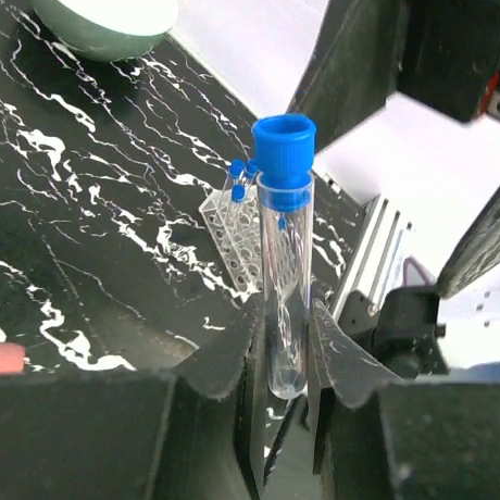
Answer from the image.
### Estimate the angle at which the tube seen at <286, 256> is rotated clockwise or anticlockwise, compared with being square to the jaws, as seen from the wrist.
0°.

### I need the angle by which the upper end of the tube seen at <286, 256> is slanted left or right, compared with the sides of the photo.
1° left.

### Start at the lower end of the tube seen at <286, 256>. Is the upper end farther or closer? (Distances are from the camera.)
Closer.

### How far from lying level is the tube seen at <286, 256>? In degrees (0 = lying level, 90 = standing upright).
49°.

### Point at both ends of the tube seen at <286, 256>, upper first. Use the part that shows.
<285, 114> and <288, 399>

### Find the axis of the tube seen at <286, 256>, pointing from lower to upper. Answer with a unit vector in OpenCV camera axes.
[-0.06, -0.80, -0.60]

